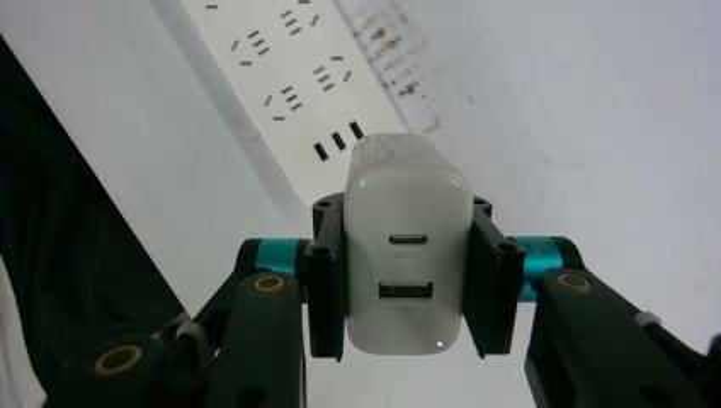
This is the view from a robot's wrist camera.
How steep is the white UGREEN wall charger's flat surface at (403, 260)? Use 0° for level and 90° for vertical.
10°

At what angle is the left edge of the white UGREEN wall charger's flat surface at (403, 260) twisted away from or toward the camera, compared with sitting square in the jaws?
0°

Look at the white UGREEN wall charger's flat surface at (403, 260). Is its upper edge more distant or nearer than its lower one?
nearer

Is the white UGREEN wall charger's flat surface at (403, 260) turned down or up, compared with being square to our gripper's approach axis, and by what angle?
2° up

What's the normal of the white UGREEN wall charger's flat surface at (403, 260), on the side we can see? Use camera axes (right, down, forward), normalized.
[0.00, 0.28, -0.96]

